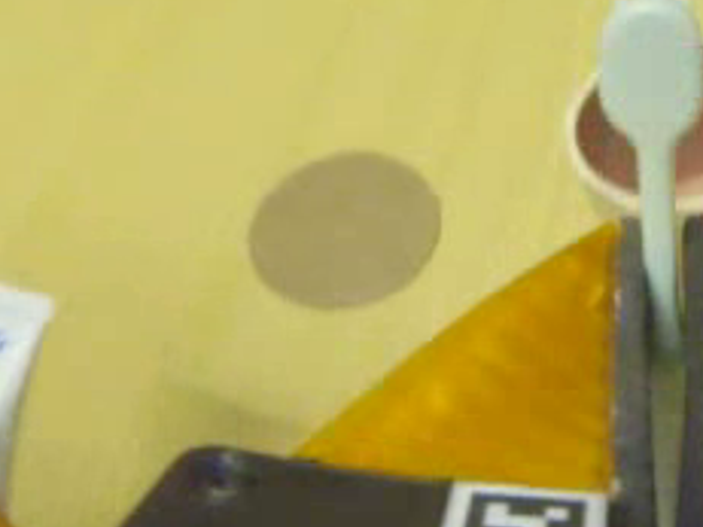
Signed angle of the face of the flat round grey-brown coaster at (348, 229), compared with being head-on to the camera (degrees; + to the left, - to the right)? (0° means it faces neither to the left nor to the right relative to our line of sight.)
26
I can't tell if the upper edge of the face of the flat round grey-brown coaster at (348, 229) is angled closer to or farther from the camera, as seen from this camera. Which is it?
farther from the camera
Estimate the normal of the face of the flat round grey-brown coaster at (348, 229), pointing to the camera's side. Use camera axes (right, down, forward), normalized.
(-0.38, -0.48, -0.79)
